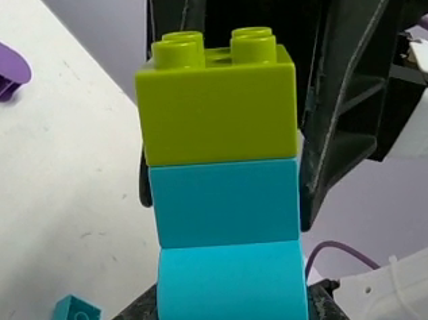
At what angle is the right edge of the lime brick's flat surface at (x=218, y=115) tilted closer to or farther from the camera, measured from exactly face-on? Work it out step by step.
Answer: Normal (right, down, forward): (-0.05, 0.34, -0.94)
Result: 3 deg closer
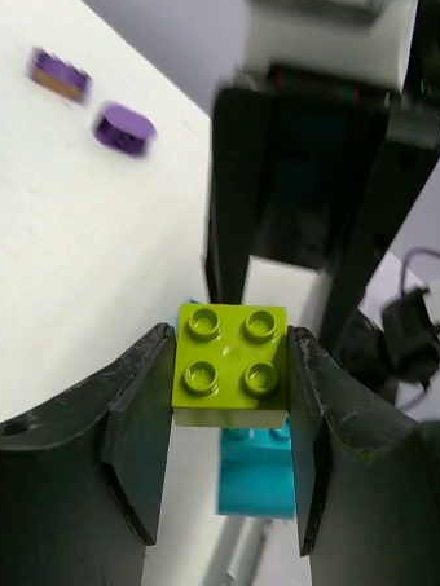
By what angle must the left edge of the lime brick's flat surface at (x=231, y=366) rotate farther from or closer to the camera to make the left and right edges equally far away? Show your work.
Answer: Normal (right, down, forward): (0.00, -0.49, -0.87)
Result: turn it 1 deg farther from the camera
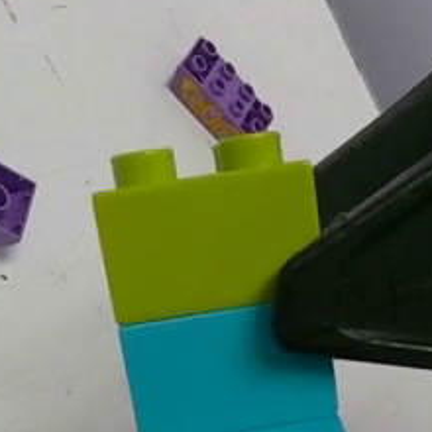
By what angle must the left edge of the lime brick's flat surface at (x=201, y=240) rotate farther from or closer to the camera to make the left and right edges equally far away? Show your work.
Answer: Normal (right, down, forward): (0.04, 0.05, -1.00)
Result: turn it 1 deg farther from the camera
